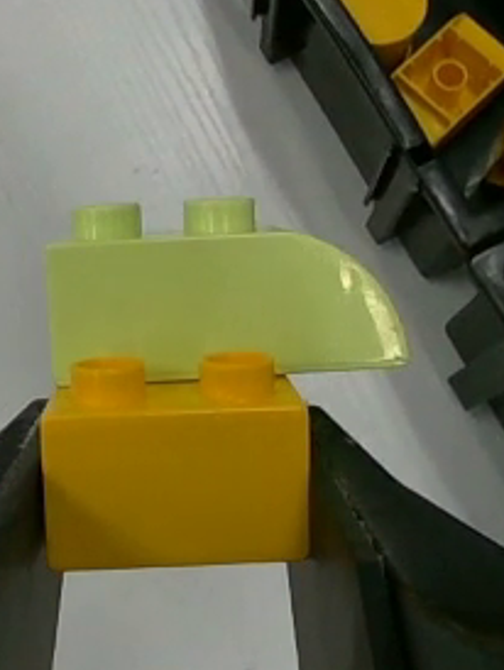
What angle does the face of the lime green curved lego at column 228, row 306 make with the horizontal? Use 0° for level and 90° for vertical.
19 degrees
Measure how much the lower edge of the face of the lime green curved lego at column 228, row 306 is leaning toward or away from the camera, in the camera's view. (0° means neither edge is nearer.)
4 degrees away from the camera
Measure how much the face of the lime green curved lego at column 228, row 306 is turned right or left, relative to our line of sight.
4 degrees right
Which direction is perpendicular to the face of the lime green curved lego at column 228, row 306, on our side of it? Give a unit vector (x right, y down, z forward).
(0.09, 0.10, -0.99)
